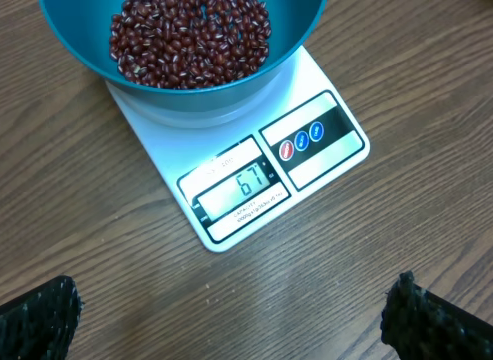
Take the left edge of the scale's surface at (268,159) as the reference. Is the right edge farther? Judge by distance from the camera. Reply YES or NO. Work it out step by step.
Normal (right, down, forward): [0.10, -0.14, -0.99]
Result: YES
